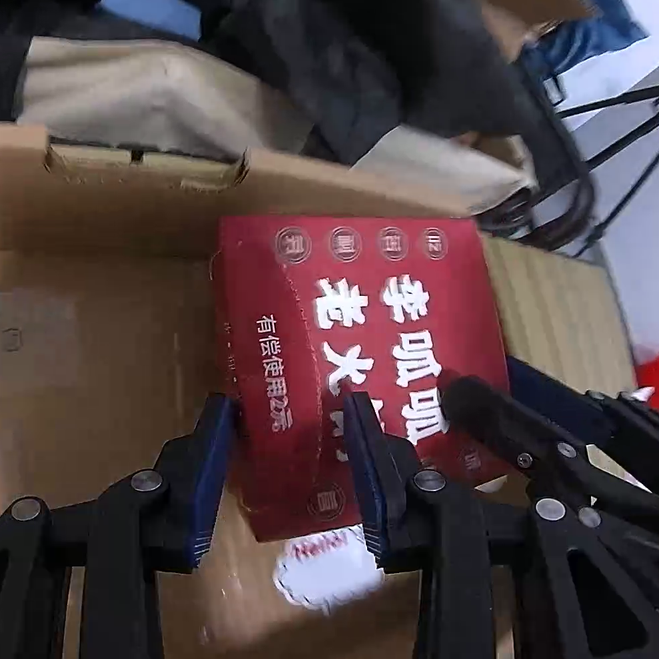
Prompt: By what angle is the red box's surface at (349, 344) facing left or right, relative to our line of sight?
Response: Right by 25°

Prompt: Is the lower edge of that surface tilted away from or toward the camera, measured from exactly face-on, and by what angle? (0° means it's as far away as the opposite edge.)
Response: Toward the camera by 11°

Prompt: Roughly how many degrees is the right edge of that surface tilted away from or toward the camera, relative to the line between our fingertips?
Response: Away from the camera by 16°

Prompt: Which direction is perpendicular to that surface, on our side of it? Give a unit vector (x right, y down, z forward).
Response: [0.38, -0.20, -0.90]

